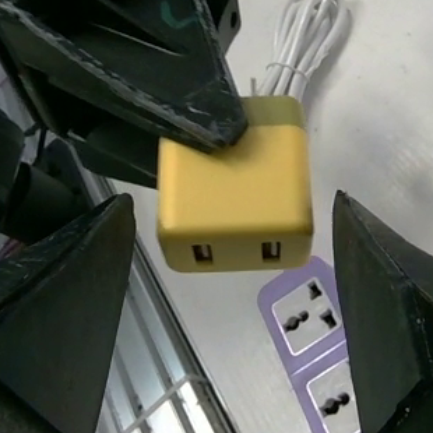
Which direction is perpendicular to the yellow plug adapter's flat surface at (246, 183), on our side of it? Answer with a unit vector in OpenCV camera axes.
(-0.07, -0.37, -0.93)
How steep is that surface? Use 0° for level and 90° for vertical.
30°
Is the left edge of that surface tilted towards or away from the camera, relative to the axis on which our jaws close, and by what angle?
0°
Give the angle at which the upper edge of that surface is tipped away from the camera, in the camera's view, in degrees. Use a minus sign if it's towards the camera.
25
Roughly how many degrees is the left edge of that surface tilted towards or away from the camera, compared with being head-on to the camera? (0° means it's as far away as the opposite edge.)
1° away
